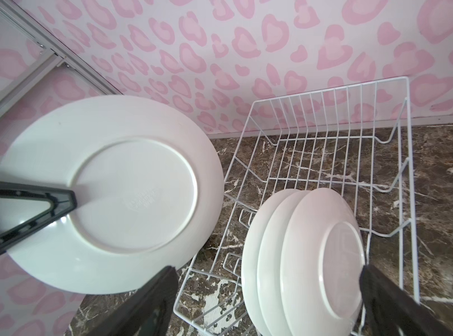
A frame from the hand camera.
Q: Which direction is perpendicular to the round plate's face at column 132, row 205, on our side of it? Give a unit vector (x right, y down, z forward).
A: x=0.28, y=0.02, z=-0.96
